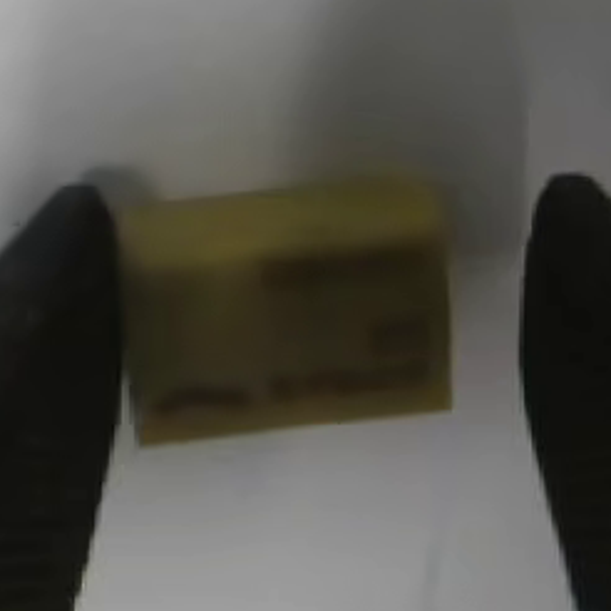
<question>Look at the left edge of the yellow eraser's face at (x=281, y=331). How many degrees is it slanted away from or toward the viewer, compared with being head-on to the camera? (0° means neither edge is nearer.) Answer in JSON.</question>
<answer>{"direction": "toward", "degrees": 5}</answer>
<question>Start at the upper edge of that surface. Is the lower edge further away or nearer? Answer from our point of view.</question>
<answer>further away</answer>
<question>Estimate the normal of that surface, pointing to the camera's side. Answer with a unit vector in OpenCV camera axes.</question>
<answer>(0.10, 0.40, -0.91)</answer>
